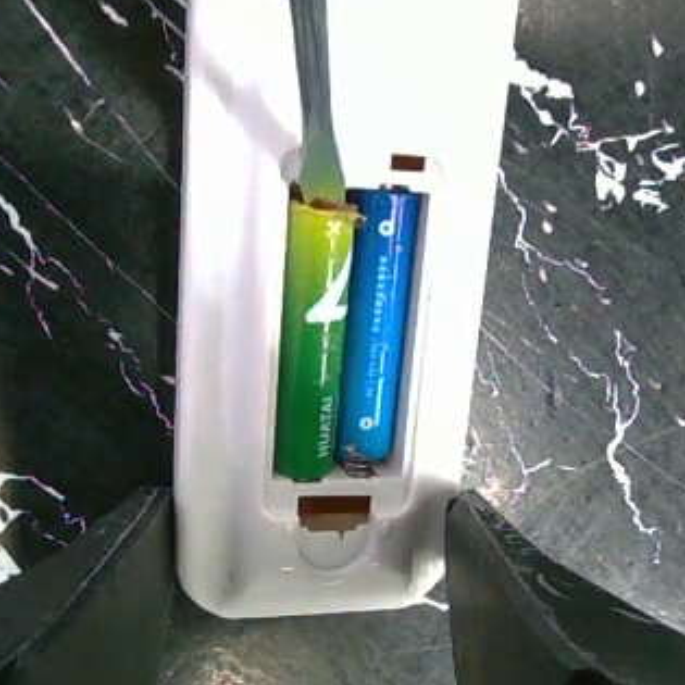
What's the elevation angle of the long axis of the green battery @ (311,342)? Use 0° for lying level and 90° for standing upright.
7 degrees
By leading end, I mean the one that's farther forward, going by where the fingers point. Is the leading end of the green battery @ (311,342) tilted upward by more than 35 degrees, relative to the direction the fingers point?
Yes
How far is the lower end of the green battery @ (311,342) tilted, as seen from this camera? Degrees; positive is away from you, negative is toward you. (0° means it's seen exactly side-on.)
12
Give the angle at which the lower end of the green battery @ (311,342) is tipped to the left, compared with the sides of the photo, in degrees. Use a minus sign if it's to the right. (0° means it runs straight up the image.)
5
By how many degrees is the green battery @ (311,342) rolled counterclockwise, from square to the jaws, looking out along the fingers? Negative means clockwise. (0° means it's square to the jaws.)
-5
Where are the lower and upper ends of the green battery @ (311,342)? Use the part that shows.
(299,481) and (322,201)
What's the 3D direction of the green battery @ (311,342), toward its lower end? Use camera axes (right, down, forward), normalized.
(-0.09, 0.98, 0.20)
